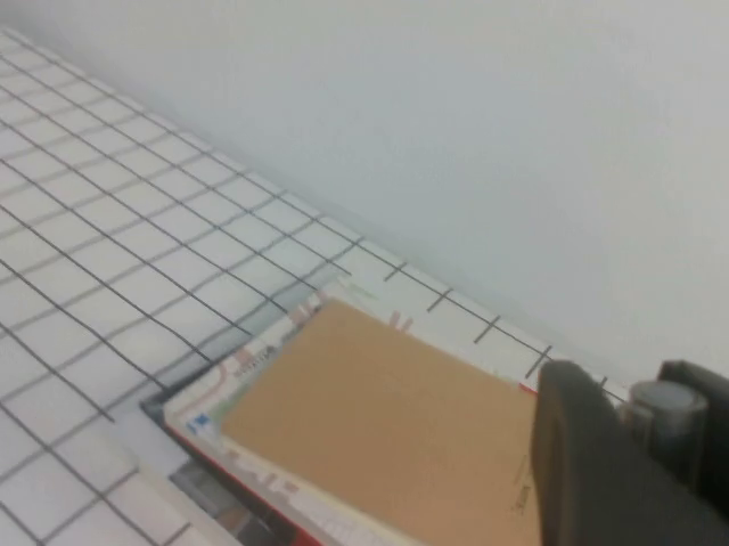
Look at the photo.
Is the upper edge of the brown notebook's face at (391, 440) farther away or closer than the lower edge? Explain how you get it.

Normal (right, down, forward): x=0.18, y=-0.78, z=-0.59
Result: Farther away.

